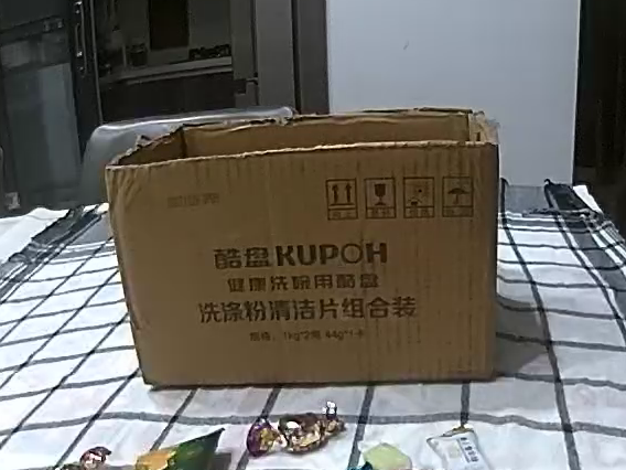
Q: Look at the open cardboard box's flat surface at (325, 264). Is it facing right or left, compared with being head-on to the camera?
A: left
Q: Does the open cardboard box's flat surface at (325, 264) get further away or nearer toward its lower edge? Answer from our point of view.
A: further away
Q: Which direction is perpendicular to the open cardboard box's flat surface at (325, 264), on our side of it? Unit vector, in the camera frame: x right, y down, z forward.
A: x=-0.16, y=0.33, z=-0.93
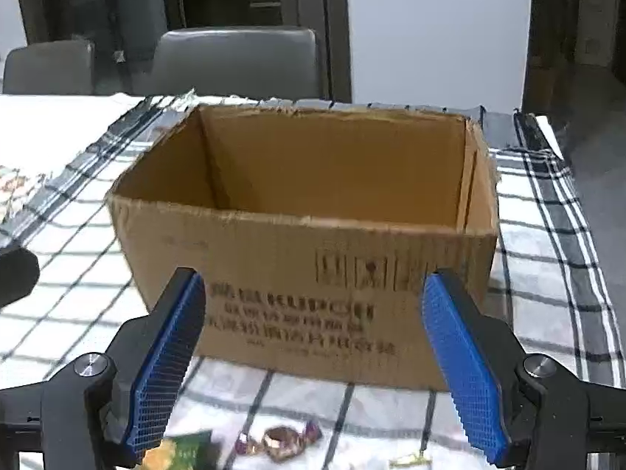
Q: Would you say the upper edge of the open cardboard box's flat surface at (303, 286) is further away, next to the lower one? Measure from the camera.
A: no
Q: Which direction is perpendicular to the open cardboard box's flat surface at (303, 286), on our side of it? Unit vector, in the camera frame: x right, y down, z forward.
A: x=-0.23, y=0.64, z=-0.74
